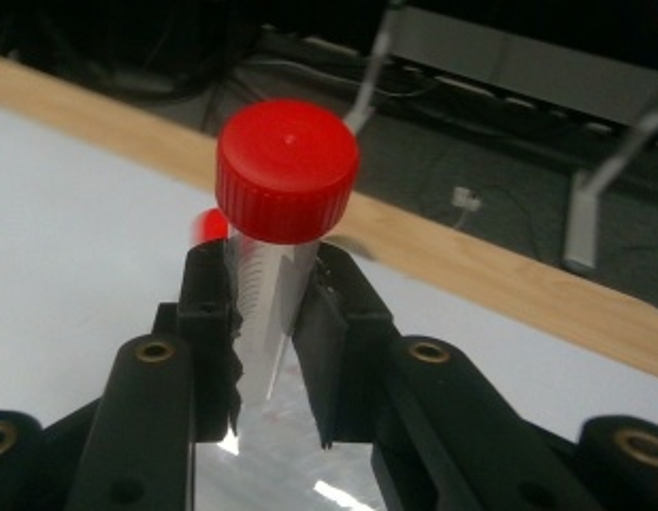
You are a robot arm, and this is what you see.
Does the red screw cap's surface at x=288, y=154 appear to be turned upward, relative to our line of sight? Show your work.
Normal (right, down, forward): [0.15, -0.51, -0.85]
Result: yes
